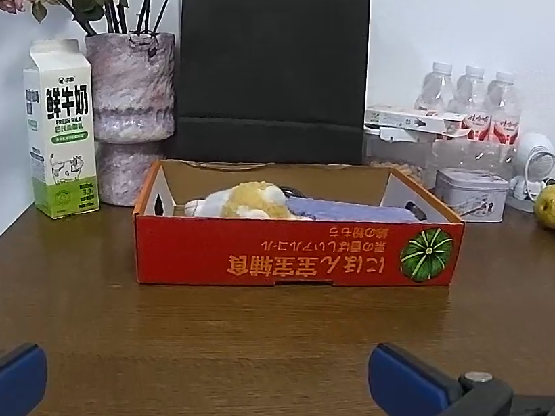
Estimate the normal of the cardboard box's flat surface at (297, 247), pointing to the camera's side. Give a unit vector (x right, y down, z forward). (0.13, 0.37, -0.92)
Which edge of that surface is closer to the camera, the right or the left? the left edge
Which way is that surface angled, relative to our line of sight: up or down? down
